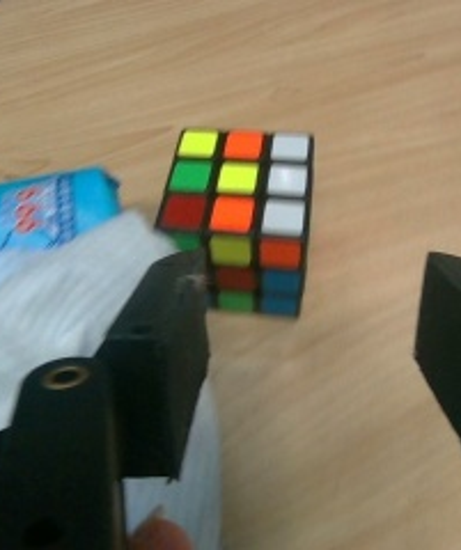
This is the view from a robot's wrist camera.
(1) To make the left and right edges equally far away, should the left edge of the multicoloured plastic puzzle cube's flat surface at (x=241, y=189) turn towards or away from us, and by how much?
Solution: turn it 4° towards us
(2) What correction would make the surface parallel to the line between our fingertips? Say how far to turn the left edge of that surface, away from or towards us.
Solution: turn it 1° towards us
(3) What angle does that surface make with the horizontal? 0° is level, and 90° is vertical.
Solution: 2°
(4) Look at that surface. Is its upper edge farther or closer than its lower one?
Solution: farther
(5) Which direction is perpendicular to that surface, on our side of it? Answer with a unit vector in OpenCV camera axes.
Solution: [-0.07, -0.53, -0.84]
